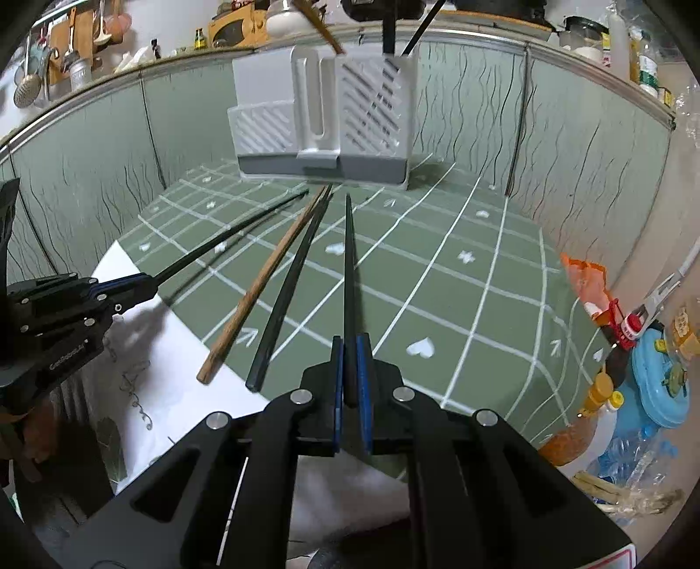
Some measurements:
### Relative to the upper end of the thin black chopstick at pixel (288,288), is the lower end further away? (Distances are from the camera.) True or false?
False.

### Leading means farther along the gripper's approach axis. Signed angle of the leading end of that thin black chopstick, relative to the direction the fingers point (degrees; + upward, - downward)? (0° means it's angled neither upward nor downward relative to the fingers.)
29

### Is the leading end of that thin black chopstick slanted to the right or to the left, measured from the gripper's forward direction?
Right.

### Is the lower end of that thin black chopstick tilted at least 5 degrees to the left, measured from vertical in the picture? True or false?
True.

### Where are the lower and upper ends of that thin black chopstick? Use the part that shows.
(251,391) and (331,186)

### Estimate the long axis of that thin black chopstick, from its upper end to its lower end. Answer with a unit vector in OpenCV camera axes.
[-0.12, 0.70, -0.70]

